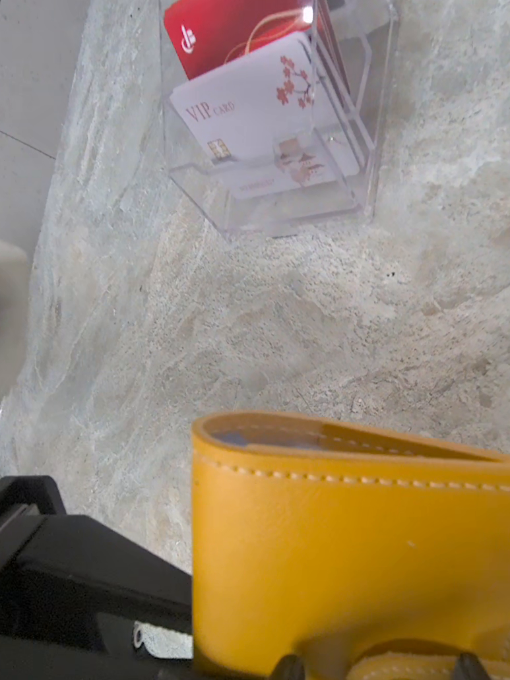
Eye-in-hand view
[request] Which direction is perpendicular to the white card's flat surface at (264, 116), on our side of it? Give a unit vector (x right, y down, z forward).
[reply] x=-0.50, y=0.75, z=-0.44
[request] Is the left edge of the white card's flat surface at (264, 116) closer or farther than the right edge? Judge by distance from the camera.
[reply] Farther.
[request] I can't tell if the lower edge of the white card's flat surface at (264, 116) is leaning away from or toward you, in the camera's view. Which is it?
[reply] Away from me.
